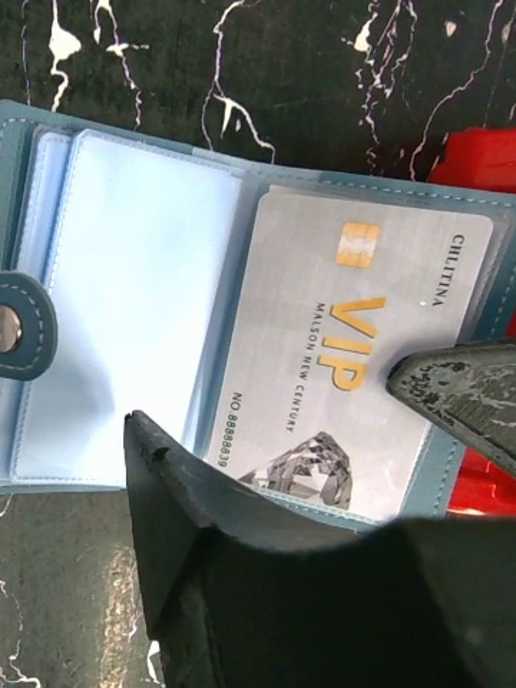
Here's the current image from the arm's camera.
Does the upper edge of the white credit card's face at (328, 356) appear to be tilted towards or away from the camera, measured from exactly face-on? Towards.
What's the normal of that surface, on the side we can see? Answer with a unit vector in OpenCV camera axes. (-0.05, 0.22, -0.97)
